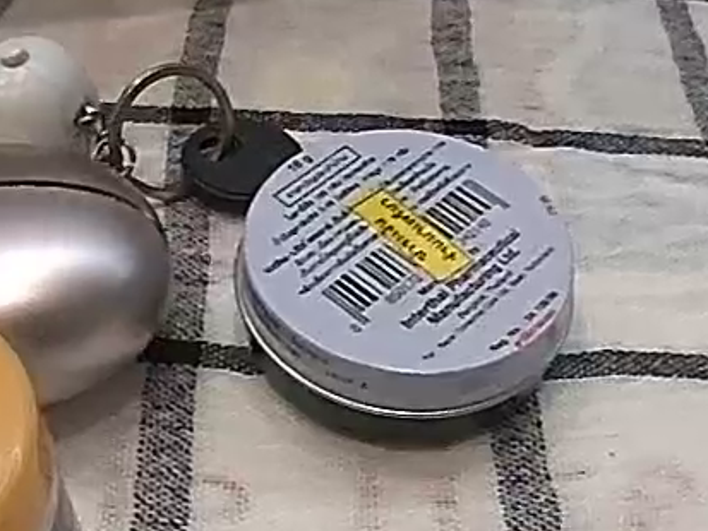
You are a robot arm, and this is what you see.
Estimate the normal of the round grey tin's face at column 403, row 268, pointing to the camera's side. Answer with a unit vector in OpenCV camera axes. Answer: x=0.05, y=-0.66, z=-0.75
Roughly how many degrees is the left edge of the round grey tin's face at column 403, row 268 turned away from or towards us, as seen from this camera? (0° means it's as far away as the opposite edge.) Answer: 7 degrees towards us
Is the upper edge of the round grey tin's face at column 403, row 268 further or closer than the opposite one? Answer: further
